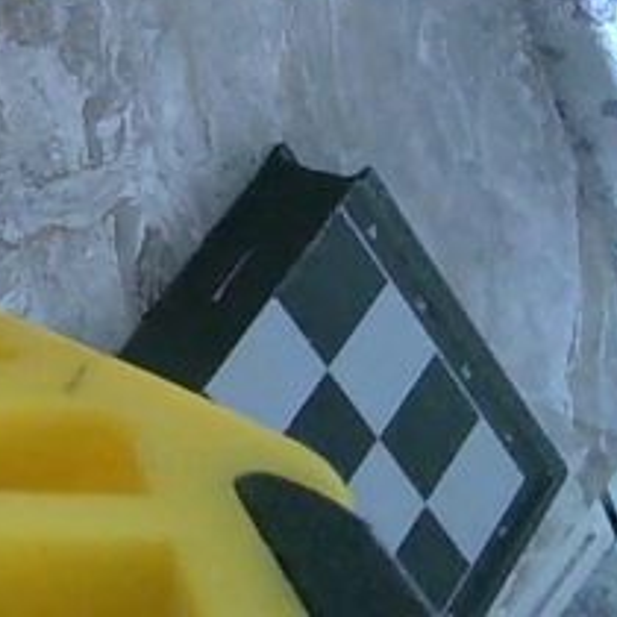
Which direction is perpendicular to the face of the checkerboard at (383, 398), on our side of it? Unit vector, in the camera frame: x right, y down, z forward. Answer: (0.72, 0.28, -0.64)
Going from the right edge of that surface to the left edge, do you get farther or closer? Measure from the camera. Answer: Closer
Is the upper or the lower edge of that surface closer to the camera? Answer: Upper
